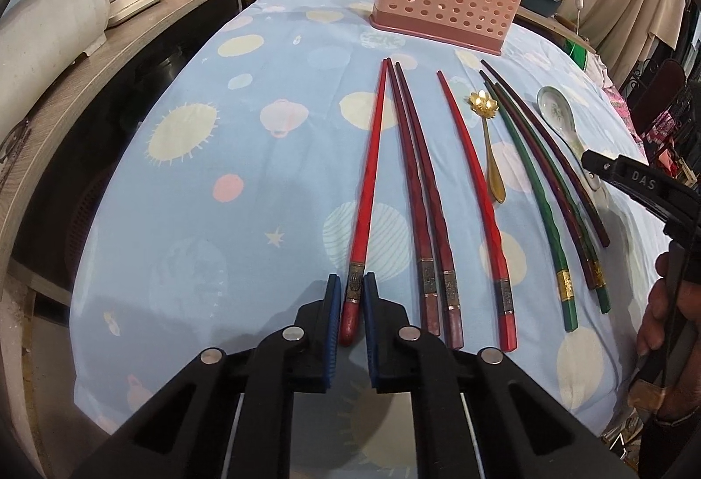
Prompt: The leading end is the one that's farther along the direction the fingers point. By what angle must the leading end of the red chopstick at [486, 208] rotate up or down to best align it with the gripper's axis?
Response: Turn it 45° down

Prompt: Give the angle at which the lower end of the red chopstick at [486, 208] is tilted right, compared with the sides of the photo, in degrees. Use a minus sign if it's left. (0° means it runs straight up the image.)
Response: 14

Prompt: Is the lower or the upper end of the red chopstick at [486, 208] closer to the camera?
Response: Lower

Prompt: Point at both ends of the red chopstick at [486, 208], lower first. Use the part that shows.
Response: [509, 351] and [438, 71]

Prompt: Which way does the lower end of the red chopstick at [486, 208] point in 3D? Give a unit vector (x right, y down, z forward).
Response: x=-0.01, y=0.92, z=-0.40

